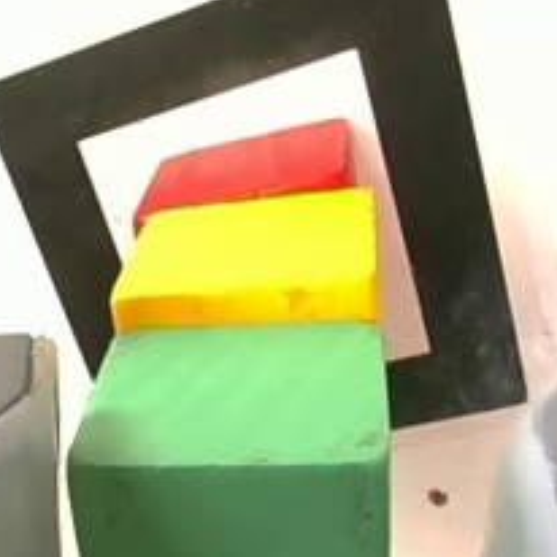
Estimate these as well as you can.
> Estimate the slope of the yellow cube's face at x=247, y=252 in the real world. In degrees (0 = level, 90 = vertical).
90°
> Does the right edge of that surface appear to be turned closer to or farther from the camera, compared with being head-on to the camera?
closer
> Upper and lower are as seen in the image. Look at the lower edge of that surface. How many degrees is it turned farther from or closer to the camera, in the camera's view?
closer by 69°
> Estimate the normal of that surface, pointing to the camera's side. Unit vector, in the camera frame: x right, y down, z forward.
(-0.11, -0.92, -0.38)
